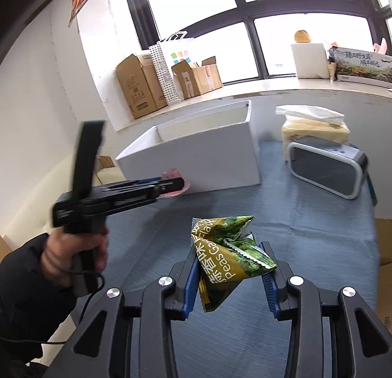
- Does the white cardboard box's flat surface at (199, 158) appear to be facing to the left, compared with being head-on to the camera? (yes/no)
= Yes
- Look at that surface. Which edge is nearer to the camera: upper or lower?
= Upper
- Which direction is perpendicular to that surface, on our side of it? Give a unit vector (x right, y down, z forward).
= [-0.26, 0.62, -0.75]
